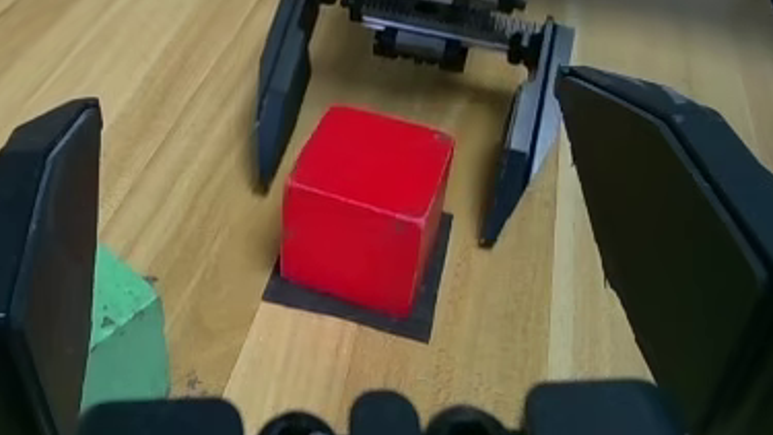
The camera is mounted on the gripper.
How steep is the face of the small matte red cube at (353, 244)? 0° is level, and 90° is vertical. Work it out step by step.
Normal (right, down, forward): [-0.25, 0.63, -0.73]
Up: [0.13, -0.71, -0.69]
Result: 89°
